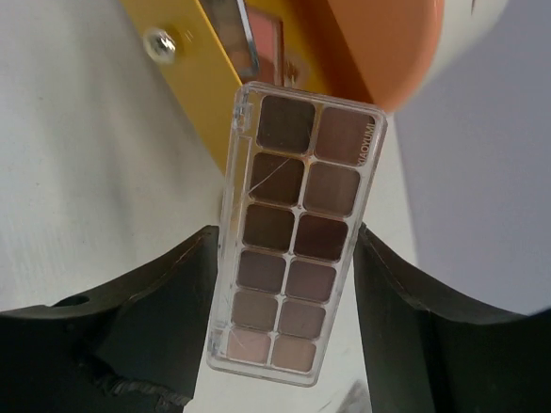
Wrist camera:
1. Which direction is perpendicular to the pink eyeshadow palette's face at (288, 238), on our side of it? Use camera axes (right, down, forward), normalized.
x=-0.13, y=0.36, z=-0.92
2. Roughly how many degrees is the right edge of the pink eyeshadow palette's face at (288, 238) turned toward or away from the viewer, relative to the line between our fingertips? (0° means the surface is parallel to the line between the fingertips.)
Toward by 3°
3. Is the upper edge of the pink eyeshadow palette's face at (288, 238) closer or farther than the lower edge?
Closer
